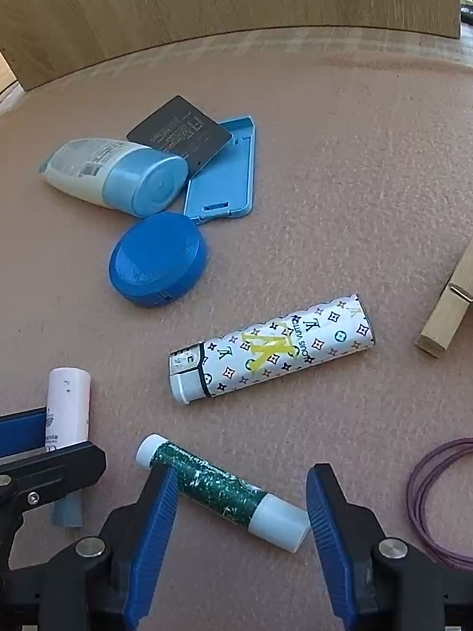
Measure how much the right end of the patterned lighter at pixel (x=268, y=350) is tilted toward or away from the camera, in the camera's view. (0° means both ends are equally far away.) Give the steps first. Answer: Ends: right (x=369, y=319); left (x=168, y=382)
Axis, left to right (right, down, forward): [0.93, -0.32, -0.17]
Result: 7° toward
